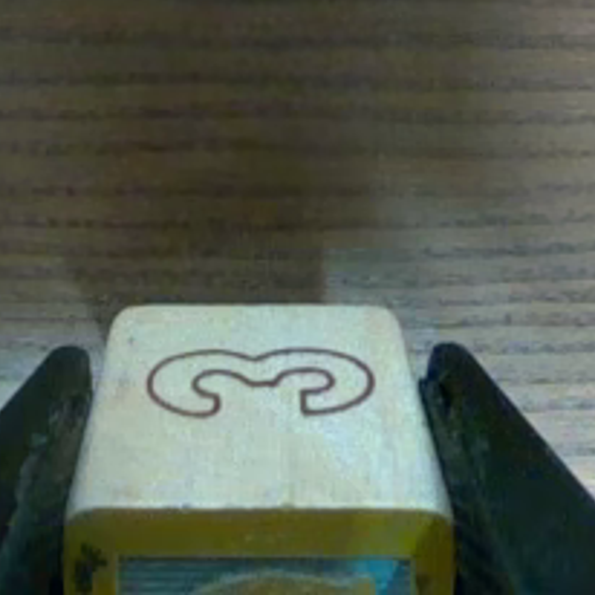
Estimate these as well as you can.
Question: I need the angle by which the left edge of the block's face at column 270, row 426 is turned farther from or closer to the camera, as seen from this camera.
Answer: 4° closer to the camera.

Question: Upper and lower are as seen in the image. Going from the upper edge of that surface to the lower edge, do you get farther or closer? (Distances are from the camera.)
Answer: Closer.

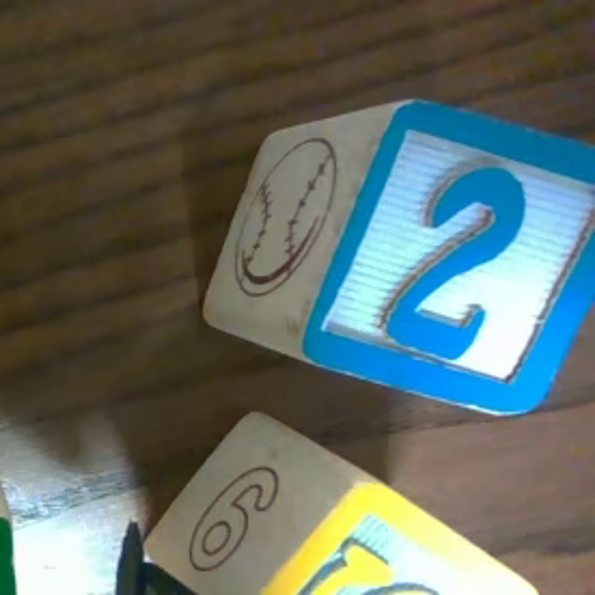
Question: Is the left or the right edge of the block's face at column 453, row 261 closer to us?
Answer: The left edge.

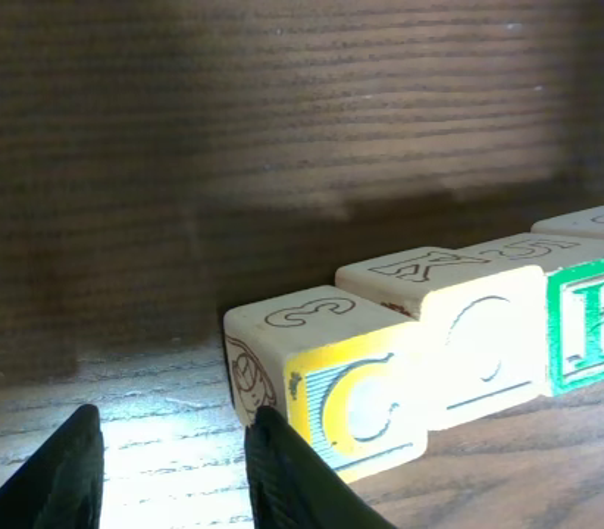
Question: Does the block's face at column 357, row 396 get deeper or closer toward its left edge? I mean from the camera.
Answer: Closer.

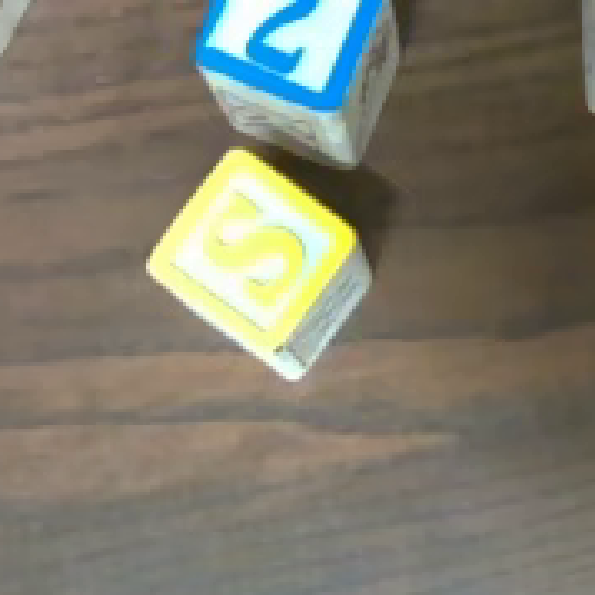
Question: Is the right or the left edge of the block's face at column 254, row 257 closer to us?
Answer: The right edge.

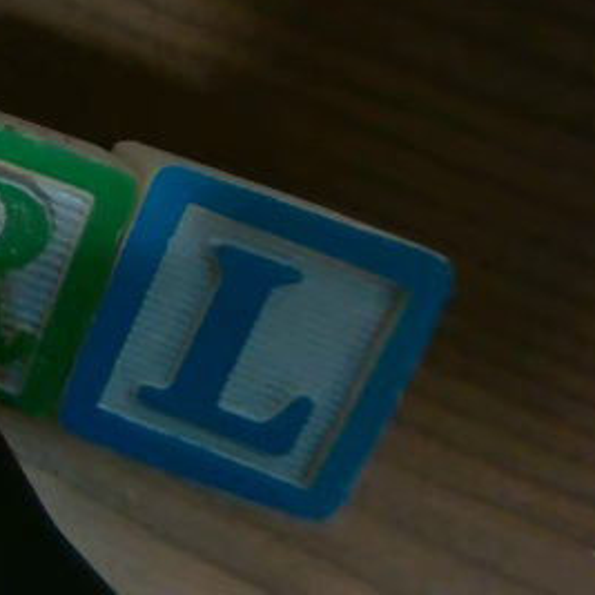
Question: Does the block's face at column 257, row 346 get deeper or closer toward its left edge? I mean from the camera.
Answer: Closer.

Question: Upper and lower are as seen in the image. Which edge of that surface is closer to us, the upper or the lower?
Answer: The upper edge.

